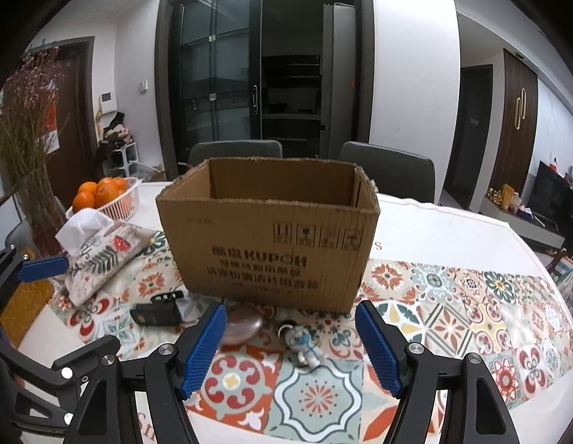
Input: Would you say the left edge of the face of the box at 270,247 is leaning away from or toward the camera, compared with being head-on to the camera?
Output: away
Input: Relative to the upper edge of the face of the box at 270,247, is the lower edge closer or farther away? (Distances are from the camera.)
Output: farther away
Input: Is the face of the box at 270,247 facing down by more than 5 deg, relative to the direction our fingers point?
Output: yes
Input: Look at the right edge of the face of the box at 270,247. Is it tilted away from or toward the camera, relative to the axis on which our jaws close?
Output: toward
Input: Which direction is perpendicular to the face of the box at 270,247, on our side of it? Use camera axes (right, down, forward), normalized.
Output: x=-0.17, y=0.52, z=-0.83
